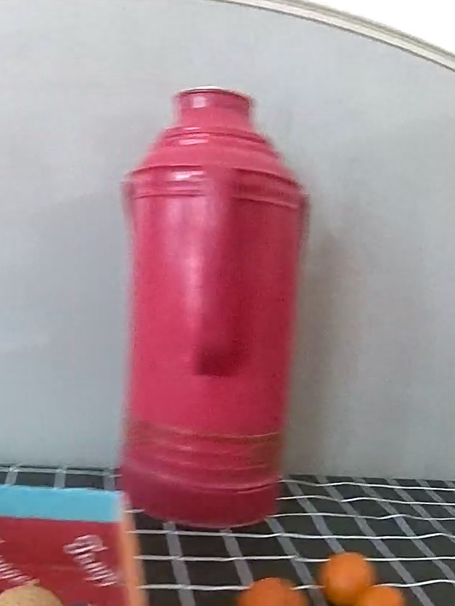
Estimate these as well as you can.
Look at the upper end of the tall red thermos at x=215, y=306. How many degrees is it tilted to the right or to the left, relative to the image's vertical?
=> 2° right
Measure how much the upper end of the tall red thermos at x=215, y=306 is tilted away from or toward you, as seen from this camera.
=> 4° toward
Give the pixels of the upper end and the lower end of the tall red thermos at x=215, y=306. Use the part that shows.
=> x=213, y=88 and x=196, y=526
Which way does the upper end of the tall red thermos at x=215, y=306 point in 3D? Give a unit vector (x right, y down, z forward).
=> x=0.07, y=-1.00, z=-0.06
